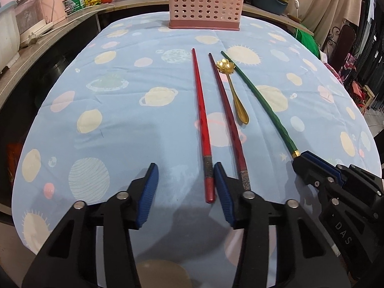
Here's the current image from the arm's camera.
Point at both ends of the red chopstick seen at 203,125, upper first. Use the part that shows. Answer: 193,48 and 211,203
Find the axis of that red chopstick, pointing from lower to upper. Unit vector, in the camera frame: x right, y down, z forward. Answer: x=-0.05, y=-0.88, z=0.47
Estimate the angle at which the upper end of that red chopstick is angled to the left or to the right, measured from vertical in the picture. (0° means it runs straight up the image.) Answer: 7° to the left
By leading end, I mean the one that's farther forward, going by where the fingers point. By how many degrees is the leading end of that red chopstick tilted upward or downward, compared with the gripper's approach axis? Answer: 39° upward
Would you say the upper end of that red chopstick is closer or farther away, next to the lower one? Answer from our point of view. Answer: farther away
